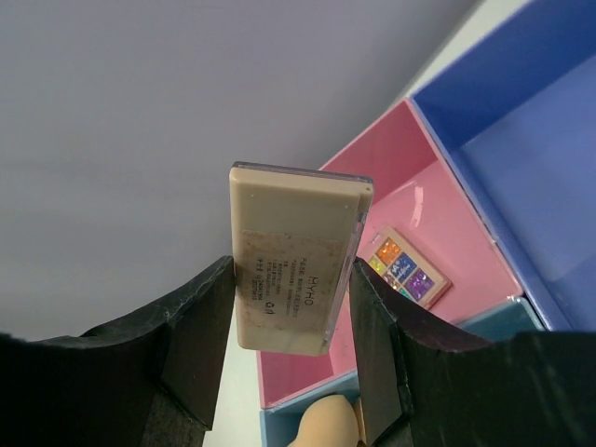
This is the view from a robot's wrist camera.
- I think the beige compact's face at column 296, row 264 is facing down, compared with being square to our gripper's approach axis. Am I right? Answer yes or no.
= no
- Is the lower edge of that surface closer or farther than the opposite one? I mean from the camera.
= farther
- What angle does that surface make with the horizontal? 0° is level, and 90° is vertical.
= 74°
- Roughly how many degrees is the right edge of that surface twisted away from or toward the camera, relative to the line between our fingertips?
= 1° toward
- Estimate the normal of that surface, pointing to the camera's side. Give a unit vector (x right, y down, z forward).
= (-0.04, 0.62, -0.78)
